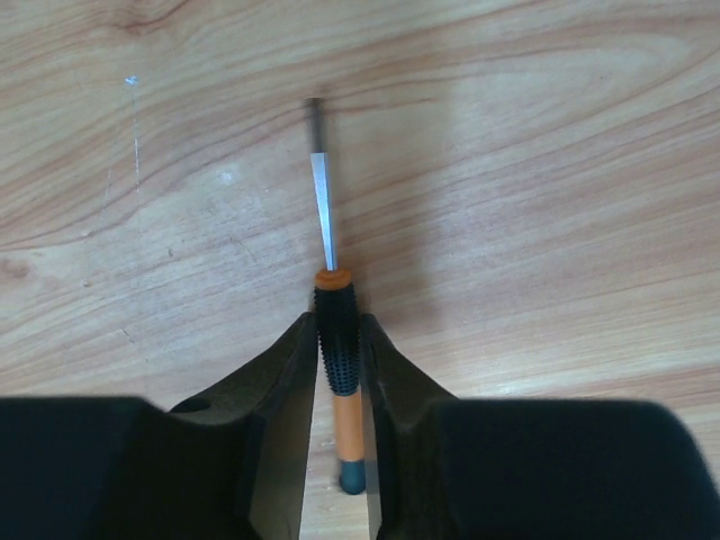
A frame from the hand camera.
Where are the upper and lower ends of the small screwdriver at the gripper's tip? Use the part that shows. <312, 98> and <356, 494>
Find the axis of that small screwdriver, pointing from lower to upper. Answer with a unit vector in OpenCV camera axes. x=-0.08, y=-0.94, z=-0.34
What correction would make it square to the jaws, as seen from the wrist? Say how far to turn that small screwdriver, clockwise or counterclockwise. Turn it 6 degrees clockwise.
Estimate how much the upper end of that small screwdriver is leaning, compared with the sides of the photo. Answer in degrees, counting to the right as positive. -6
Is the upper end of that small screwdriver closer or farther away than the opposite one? Closer.
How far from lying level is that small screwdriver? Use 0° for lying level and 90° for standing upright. 8 degrees.
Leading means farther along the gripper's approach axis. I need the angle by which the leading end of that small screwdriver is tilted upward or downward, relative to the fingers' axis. 60 degrees upward.
